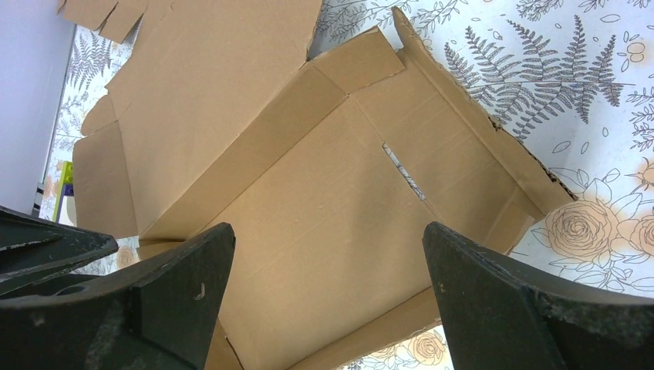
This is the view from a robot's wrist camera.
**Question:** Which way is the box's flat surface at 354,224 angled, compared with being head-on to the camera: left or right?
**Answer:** Left

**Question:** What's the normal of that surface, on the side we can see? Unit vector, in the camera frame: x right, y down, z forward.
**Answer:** x=-0.46, y=-0.09, z=-0.88

